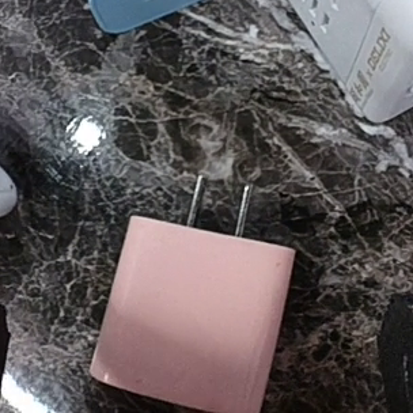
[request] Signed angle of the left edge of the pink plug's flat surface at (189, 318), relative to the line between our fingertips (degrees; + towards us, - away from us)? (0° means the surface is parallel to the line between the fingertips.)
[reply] -6
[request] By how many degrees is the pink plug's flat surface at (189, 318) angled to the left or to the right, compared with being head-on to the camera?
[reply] 7° to the left
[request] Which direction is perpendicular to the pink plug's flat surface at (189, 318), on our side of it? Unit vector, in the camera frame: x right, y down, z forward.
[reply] [-0.08, -0.17, -0.98]
